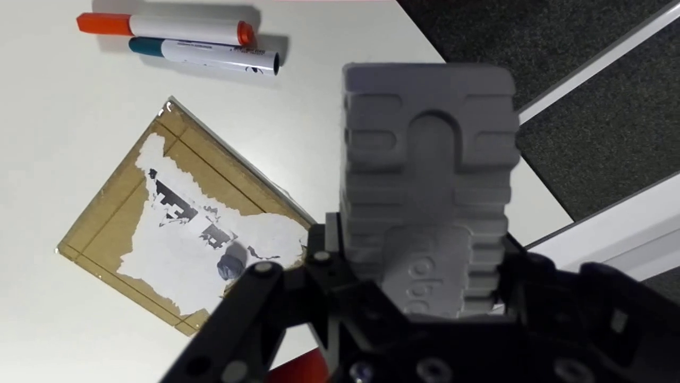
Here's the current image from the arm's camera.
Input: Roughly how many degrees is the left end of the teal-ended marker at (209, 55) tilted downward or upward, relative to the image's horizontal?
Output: Up by 8°.
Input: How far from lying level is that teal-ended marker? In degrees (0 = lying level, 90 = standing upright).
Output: 3°.
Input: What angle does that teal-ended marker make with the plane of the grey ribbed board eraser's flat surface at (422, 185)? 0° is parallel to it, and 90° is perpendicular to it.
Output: 9°.
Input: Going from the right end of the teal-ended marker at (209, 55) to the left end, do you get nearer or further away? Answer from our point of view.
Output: Further away.
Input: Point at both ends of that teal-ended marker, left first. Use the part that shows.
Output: (128, 44) and (279, 65)
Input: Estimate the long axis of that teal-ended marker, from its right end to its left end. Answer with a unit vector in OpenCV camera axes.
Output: x=-0.98, y=-0.17, z=0.10
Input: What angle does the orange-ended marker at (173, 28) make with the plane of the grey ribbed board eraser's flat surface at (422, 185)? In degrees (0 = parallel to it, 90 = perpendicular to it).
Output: 8°.
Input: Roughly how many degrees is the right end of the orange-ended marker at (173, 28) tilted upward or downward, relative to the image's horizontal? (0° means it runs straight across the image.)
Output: Down by 4°.
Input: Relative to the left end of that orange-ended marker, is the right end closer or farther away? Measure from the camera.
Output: Closer.
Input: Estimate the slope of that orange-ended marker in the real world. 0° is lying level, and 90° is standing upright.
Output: 0°.
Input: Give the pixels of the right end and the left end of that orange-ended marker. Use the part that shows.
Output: (254, 34) and (76, 21)
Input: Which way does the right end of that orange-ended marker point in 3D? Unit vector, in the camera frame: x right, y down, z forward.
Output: x=0.99, y=0.11, z=-0.09
